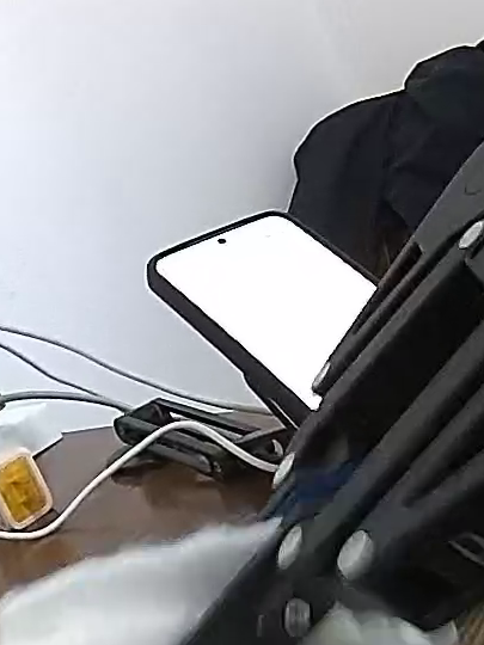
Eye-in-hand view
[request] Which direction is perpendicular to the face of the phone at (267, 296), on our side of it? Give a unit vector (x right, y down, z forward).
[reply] (0.09, -0.74, -0.67)
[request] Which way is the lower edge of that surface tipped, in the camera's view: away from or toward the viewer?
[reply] toward the viewer
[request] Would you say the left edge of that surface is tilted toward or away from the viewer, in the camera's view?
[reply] toward the viewer
